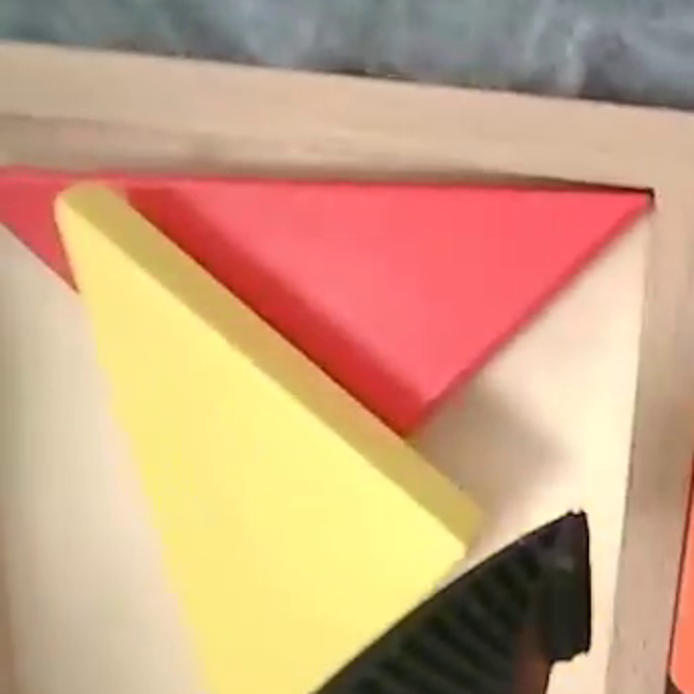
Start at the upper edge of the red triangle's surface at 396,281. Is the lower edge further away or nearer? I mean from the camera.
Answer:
further away
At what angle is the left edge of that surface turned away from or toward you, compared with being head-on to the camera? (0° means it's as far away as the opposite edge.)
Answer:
away from me by 19°
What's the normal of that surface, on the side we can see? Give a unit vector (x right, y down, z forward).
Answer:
x=-0.36, y=0.24, z=-0.90
